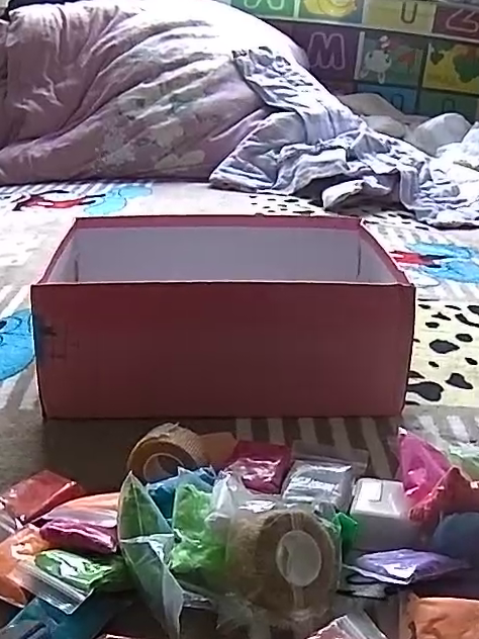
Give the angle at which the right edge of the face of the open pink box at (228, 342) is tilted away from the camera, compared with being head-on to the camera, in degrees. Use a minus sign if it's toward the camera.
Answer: 2
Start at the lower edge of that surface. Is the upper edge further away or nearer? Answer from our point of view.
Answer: Nearer.
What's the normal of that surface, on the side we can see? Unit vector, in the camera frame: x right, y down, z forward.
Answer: (0.05, 0.39, -0.92)
